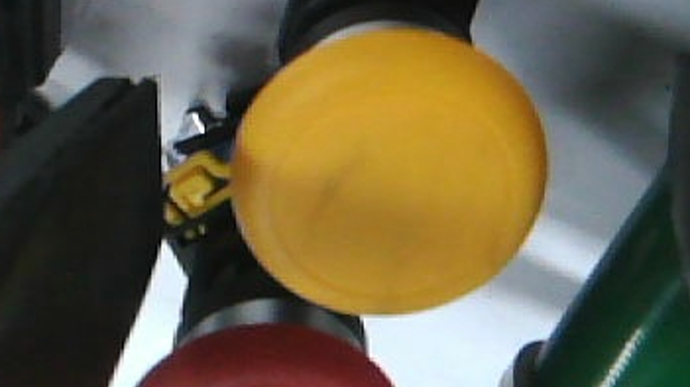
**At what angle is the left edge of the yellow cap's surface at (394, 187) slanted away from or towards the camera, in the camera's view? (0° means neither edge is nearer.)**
4° towards the camera

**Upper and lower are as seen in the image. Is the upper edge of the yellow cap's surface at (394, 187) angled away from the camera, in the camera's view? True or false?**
false

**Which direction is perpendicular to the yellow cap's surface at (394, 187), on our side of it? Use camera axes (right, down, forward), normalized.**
[0.02, 0.55, -0.83]

